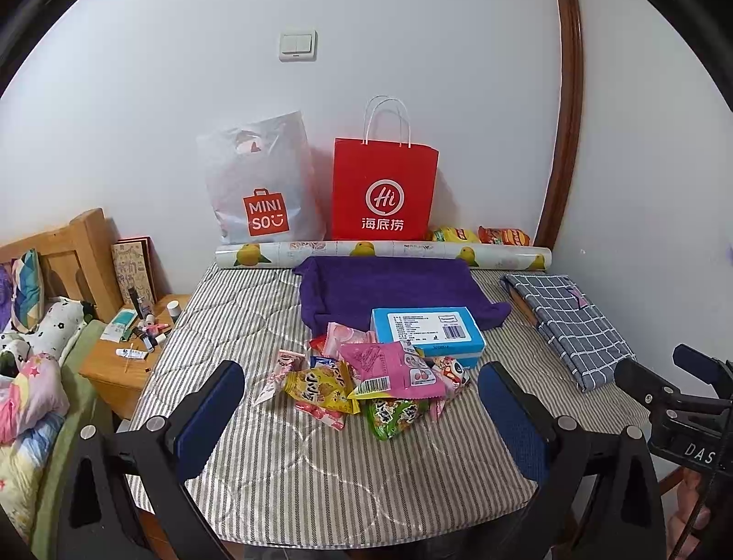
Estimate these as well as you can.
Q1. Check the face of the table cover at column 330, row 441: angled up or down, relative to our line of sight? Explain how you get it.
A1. Normal (right, down, forward): x=0.08, y=-0.85, z=-0.52
Result: Up

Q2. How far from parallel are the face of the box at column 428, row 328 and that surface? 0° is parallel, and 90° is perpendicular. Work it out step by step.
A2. Normal (right, down, forward): x=0.07, y=-0.83, z=-0.56
Other normal: x=0.08, y=-0.85, z=-0.52
Result: 2 deg

